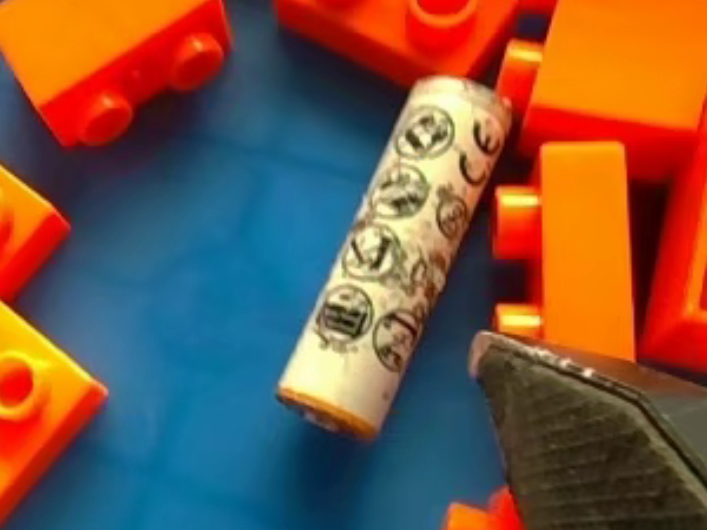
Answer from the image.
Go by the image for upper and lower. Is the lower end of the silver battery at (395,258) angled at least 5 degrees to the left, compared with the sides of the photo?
yes
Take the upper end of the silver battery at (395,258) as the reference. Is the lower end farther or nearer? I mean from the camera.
nearer
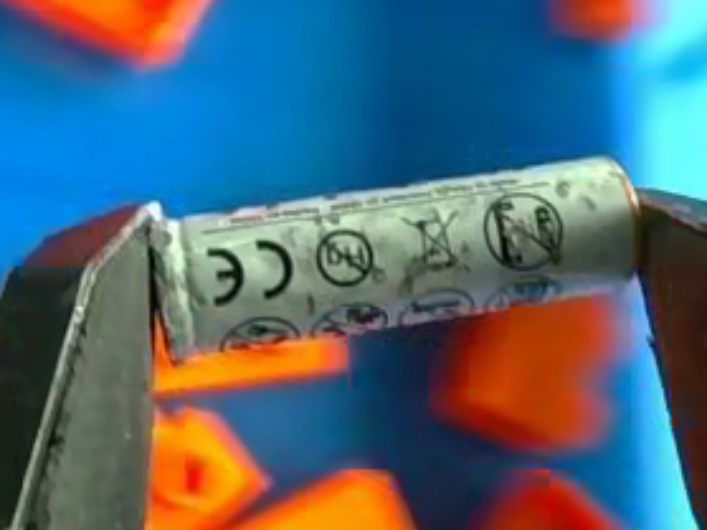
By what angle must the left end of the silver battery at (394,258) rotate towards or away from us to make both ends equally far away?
turn it 8 degrees away from us
